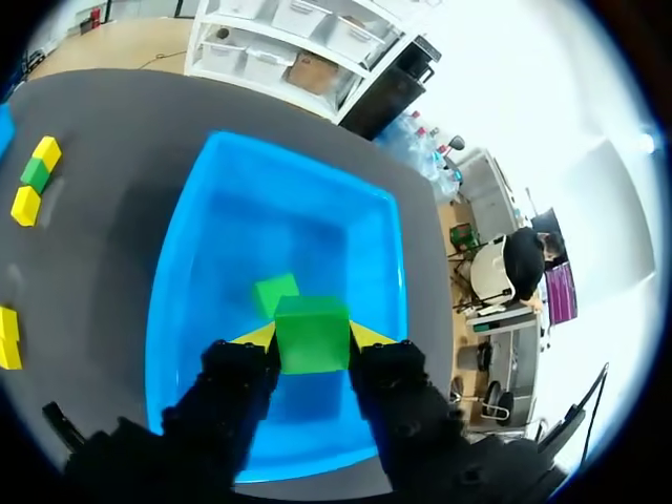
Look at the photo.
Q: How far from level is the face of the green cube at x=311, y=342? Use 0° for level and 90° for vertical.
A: 28 degrees.
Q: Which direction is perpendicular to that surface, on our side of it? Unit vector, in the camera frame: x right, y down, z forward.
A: (0.20, 0.00, -0.98)
